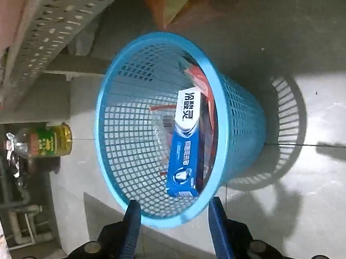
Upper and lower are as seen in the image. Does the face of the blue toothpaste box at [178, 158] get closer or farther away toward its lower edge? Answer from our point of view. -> closer
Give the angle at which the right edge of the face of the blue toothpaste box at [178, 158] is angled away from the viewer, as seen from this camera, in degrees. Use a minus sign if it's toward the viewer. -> -34
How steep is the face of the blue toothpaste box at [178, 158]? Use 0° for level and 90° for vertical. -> 23°
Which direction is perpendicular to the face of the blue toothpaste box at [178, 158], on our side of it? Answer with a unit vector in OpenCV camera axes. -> (-0.56, -0.34, -0.76)
